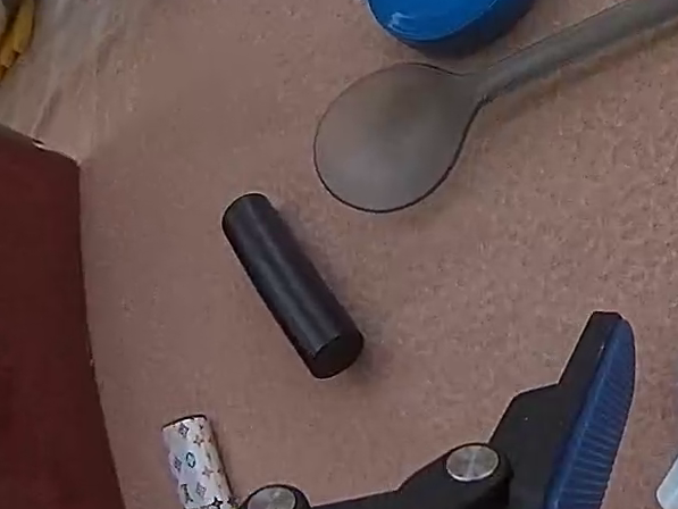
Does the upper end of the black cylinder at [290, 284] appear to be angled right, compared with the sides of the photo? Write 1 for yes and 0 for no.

0

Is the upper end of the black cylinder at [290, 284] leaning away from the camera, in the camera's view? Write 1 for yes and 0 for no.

1

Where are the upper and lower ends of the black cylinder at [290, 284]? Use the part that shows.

[240, 196] and [345, 370]

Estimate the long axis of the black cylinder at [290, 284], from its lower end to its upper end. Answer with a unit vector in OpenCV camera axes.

x=-0.49, y=-0.70, z=0.52

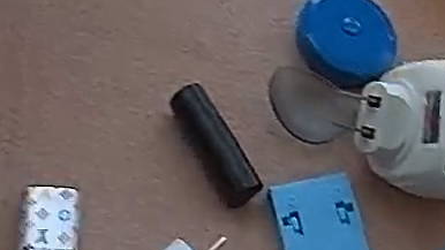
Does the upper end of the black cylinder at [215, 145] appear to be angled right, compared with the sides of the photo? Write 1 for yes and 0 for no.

0

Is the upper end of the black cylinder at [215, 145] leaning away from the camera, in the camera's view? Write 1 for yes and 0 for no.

1

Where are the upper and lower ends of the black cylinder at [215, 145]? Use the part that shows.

[180, 88] and [249, 202]

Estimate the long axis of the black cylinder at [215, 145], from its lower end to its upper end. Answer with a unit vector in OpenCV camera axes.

x=-0.51, y=-0.79, z=0.34

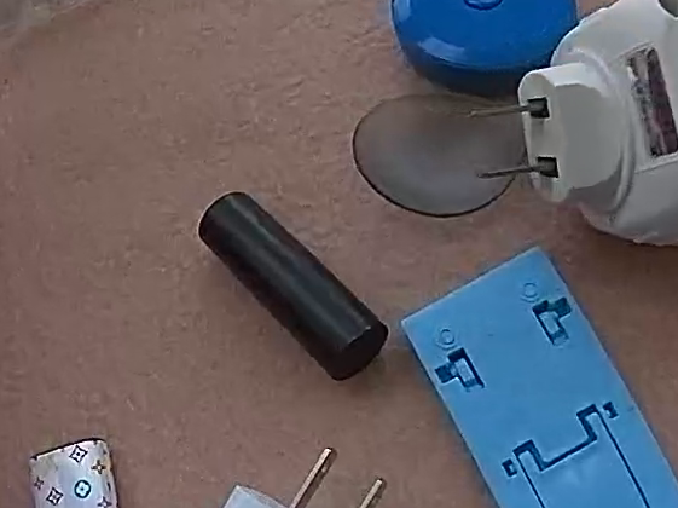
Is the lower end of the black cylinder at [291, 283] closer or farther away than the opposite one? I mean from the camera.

closer

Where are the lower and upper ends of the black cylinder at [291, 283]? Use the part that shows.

[369, 362] and [212, 204]

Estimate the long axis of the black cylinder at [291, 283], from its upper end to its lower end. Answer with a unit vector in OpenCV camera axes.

x=0.65, y=0.62, z=-0.44

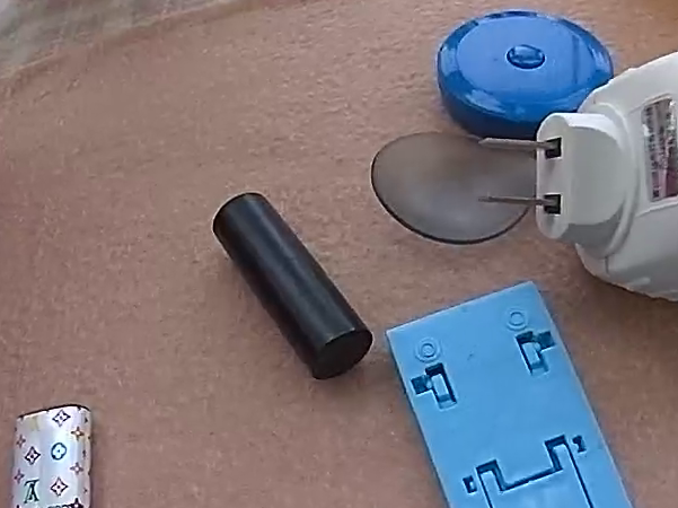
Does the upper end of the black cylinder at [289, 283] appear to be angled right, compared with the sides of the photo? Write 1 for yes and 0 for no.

0

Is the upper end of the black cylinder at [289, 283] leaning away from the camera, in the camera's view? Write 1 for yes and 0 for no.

1

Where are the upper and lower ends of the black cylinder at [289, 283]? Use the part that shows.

[230, 199] and [348, 369]

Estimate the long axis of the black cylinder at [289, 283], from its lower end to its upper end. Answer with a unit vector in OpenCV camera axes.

x=-0.51, y=-0.67, z=0.54

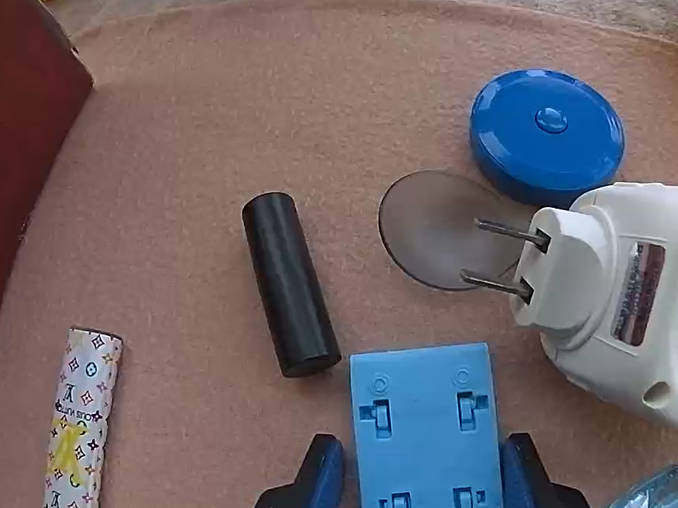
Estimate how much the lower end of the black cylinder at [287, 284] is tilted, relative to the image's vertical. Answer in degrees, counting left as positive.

-15

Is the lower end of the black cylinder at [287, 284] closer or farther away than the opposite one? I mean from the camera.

closer

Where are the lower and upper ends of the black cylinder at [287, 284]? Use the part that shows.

[313, 375] and [264, 192]

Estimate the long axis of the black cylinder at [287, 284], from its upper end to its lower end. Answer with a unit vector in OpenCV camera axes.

x=0.28, y=0.87, z=-0.42

